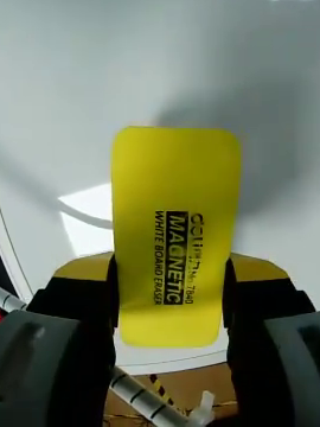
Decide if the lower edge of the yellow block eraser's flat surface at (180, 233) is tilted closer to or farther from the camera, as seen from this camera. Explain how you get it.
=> Normal (right, down, forward): (0.00, 0.26, -0.97)
Result: farther
